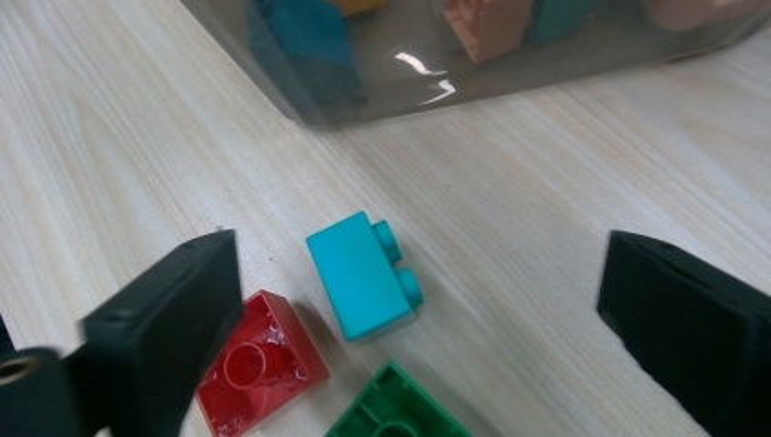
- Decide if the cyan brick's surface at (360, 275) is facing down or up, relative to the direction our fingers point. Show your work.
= Normal (right, down, forward): (-0.12, -0.33, -0.94)
Fingers: (-0.01, -0.29, 0.96)
Result: up
